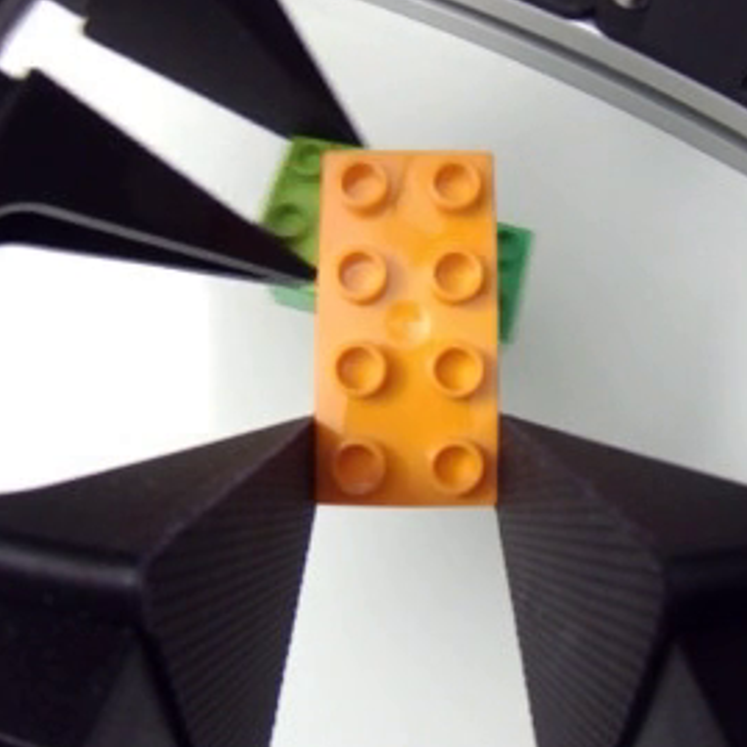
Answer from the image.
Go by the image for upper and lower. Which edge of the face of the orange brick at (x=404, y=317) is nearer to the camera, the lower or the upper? lower
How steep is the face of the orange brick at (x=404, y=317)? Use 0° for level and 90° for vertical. 3 degrees
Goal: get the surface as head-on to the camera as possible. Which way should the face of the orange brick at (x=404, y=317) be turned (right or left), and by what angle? turn it 3 degrees right
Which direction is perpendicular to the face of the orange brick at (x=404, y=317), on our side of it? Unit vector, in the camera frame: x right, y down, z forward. [-0.09, -0.10, -0.99]
